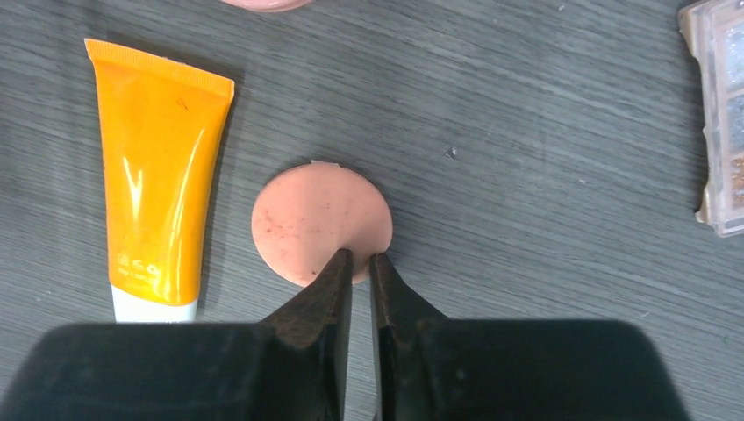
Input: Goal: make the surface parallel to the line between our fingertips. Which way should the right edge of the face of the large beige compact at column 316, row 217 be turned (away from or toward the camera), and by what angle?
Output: turn it 5° away from the camera
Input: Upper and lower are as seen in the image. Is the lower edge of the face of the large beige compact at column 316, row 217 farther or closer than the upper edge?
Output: farther
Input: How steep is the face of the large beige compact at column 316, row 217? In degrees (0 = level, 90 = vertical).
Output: 5°
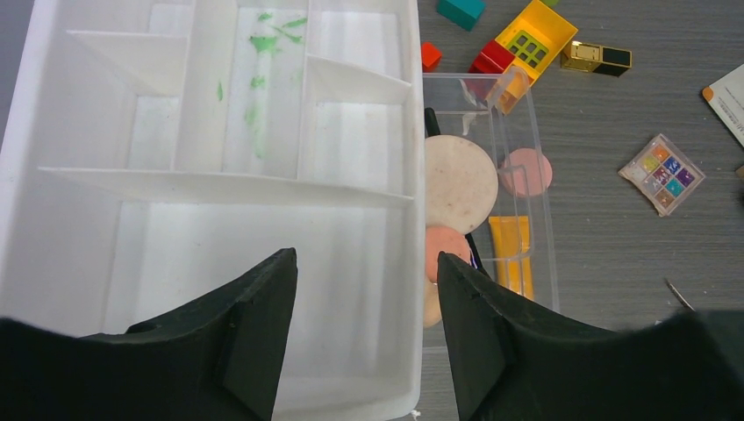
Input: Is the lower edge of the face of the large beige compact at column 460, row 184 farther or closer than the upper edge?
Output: closer
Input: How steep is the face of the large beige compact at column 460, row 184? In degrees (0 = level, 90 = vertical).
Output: 9°
